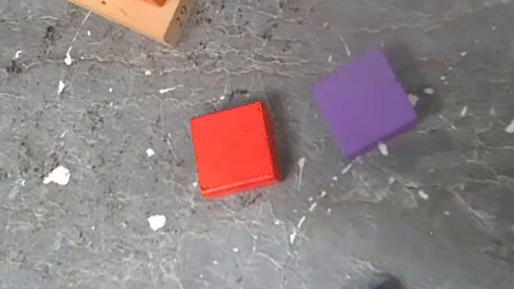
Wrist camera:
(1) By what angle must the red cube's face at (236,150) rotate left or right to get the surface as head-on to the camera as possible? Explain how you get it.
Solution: Normal (right, down, forward): x=-0.26, y=-0.13, z=-0.96
Result: turn it 17° right
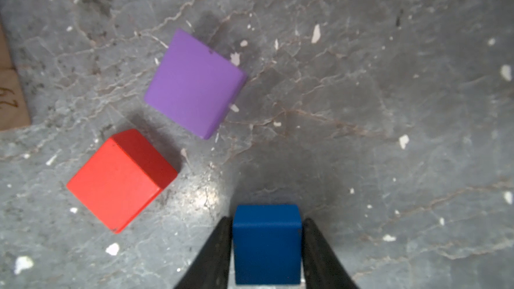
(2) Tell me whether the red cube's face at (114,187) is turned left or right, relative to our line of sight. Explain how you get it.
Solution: Normal (right, down, forward): x=-0.08, y=0.31, z=-0.95
Result: left
